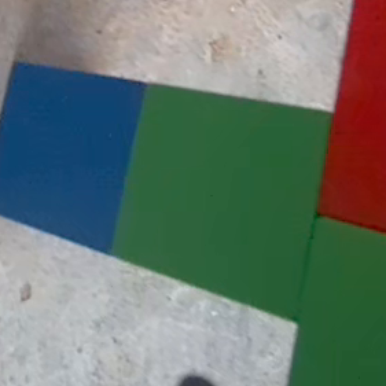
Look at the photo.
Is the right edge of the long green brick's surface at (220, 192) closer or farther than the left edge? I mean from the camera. Closer.
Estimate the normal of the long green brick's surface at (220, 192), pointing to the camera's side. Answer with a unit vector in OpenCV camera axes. x=-0.61, y=-0.02, z=-0.79
